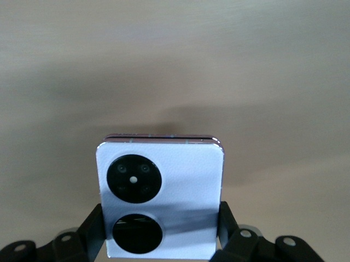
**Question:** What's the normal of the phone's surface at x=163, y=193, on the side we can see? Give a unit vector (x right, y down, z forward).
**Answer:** [0.02, 0.26, -0.97]

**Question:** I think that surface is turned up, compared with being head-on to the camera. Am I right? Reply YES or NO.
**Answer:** NO

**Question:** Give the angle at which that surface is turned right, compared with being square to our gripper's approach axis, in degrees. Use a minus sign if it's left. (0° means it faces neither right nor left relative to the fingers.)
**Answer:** 1

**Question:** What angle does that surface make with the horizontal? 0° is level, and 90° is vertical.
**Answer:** 7°

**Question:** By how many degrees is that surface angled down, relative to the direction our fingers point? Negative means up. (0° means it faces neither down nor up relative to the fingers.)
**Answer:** 9

